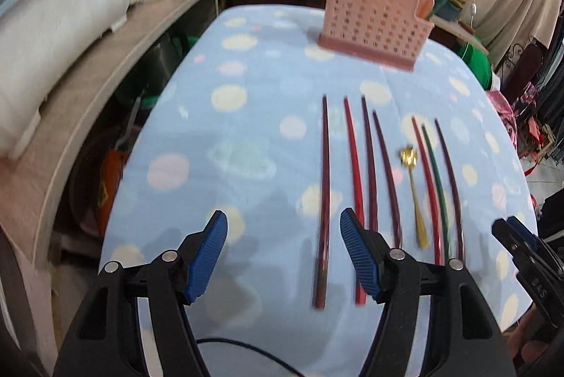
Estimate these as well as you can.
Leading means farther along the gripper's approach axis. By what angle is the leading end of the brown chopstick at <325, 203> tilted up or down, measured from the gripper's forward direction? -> Up by 43 deg
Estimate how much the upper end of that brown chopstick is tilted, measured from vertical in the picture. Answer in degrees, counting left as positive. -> -1
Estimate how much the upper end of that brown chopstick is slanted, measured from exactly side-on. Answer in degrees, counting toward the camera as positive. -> -25
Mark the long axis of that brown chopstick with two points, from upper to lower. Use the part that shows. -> <324, 95> and <318, 309>
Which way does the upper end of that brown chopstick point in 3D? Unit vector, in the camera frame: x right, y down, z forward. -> x=0.10, y=-0.92, z=0.39
